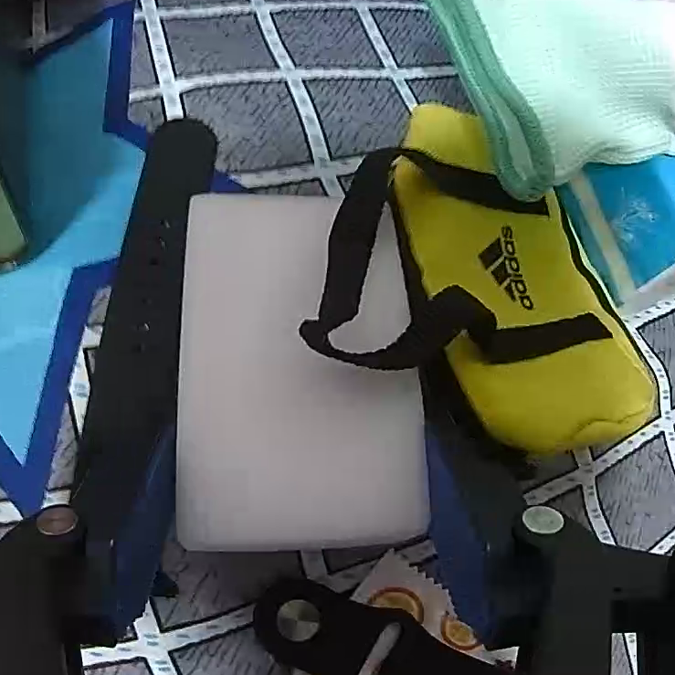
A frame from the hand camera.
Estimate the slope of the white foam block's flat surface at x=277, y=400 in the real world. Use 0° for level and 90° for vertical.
6°
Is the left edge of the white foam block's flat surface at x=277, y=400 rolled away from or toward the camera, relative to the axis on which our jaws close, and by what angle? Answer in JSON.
{"direction": "toward", "degrees": 6}
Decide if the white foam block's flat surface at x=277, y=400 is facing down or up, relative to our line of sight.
up
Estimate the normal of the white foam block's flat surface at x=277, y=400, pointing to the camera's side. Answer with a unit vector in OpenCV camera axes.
x=0.17, y=-0.40, z=-0.90
